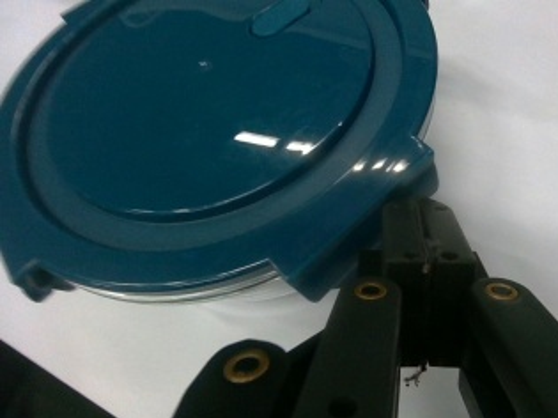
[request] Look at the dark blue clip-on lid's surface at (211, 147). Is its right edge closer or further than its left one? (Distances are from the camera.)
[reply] Closer.
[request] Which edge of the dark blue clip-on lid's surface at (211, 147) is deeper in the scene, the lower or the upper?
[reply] Upper.
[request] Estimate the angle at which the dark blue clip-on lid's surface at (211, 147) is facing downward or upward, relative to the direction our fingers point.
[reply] Up by 41 degrees.
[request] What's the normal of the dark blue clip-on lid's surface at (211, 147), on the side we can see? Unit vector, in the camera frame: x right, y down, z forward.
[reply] (-0.33, -0.39, -0.86)
